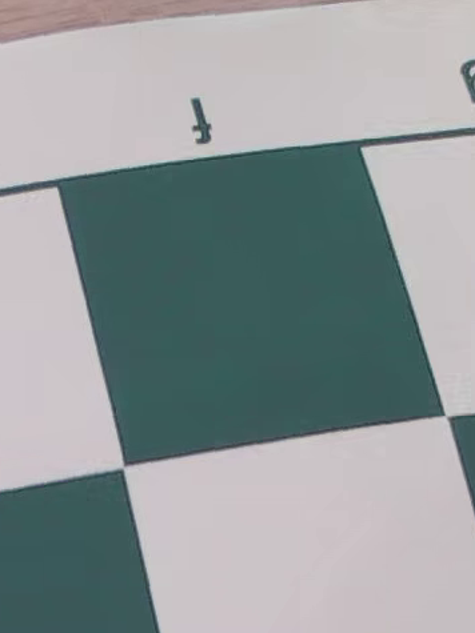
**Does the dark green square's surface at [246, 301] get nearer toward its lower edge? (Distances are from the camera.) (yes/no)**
yes

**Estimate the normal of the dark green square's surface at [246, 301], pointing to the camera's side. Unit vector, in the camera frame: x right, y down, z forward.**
[0.11, -0.40, -0.91]

